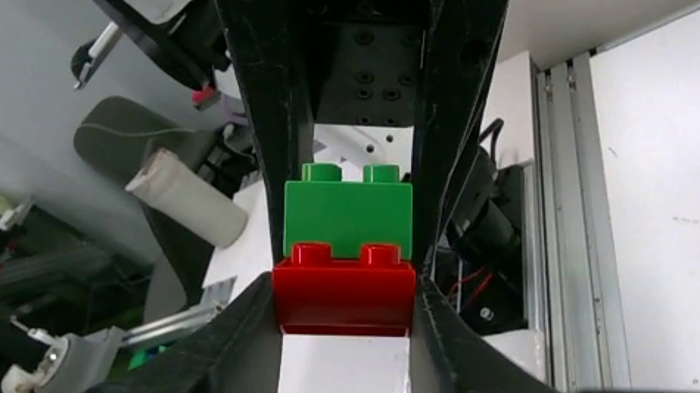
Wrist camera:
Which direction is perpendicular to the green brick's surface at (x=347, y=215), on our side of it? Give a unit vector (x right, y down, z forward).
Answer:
[0.01, -0.04, -1.00]
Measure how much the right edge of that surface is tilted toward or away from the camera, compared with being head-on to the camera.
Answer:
0 deg.
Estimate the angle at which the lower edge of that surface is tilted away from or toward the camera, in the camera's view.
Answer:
0 deg.
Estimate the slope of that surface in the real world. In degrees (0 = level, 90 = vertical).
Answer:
57 deg.
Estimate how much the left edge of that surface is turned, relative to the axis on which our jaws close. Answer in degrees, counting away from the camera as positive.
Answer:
-3
